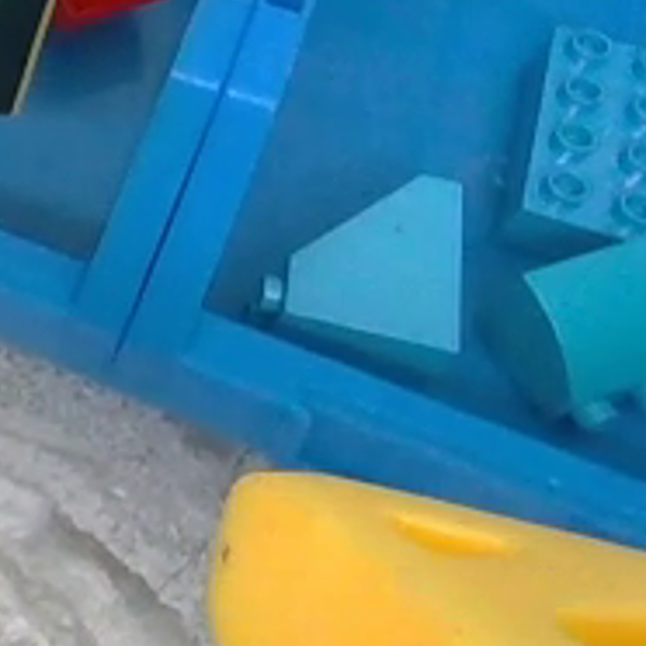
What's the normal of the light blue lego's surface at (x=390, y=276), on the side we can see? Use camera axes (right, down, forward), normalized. x=0.28, y=-0.39, z=-0.88
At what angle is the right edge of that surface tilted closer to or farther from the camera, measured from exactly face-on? 20 degrees farther.
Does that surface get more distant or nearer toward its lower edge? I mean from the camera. Nearer.
